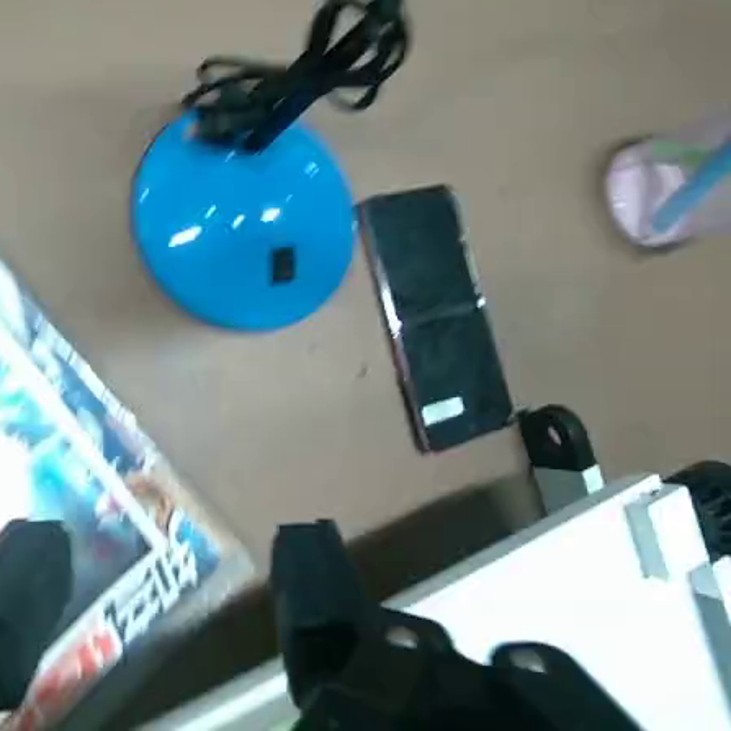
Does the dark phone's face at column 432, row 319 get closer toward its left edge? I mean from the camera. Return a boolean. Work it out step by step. Normal (right, down, forward): [0.51, -0.12, -0.85]
Result: True
